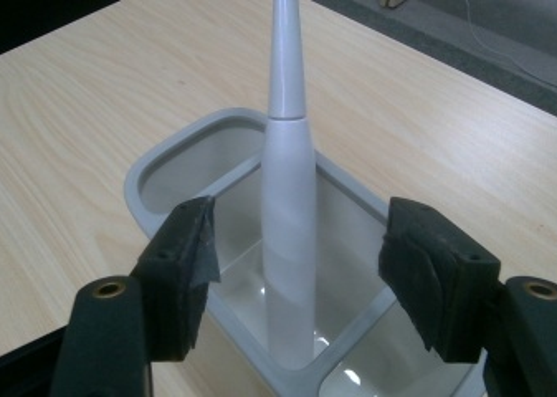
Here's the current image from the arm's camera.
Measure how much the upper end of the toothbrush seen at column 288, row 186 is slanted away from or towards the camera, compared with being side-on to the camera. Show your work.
Ends: upper column 287, row 0; lower column 288, row 368
Axis, lower to upper (right, down, forward): x=-0.01, y=-0.96, z=-0.29
Result: 19° towards the camera

